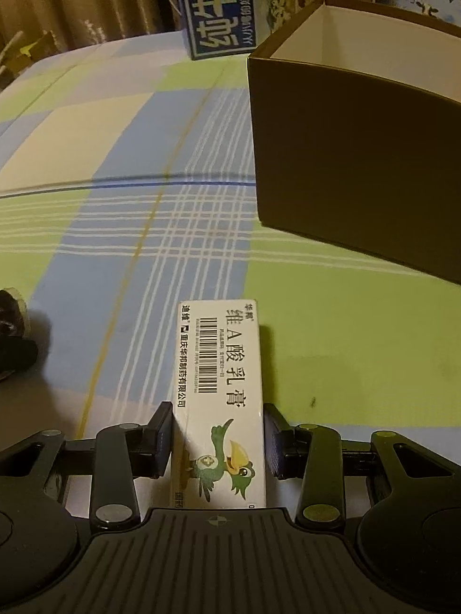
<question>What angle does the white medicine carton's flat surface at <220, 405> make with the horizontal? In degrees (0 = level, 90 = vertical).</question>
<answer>5 degrees</answer>
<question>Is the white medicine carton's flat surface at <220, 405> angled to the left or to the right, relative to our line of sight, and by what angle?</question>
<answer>2 degrees left</answer>
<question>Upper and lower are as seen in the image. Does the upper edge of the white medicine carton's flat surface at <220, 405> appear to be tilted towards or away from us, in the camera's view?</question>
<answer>Away</answer>
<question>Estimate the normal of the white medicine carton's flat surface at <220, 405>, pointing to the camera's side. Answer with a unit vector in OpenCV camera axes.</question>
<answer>[-0.02, -0.55, -0.84]</answer>
